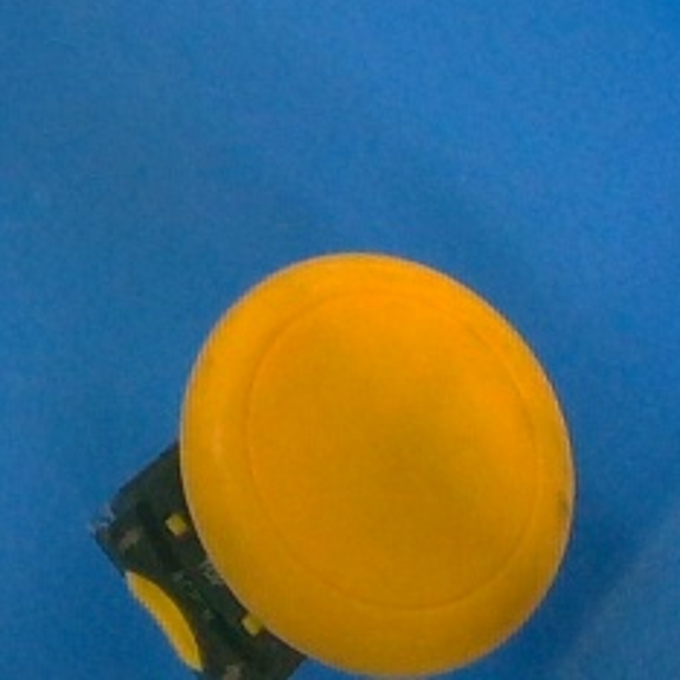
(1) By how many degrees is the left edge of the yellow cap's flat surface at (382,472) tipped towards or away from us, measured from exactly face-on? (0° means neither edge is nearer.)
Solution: 16° towards.
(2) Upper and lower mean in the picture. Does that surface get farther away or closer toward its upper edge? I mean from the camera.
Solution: Farther away.
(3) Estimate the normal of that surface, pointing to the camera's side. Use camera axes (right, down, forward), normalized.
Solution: x=0.24, y=-0.23, z=-0.94
